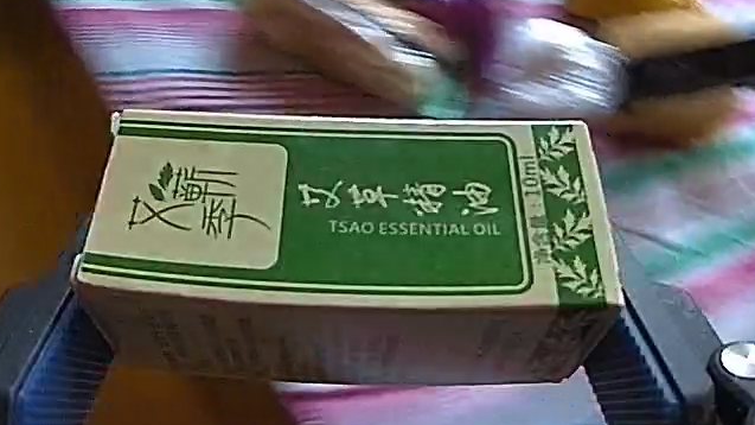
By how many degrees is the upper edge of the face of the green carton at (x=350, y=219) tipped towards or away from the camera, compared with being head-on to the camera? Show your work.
Normal (right, down, forward): [0.07, -0.50, -0.87]
Result: 29 degrees away.

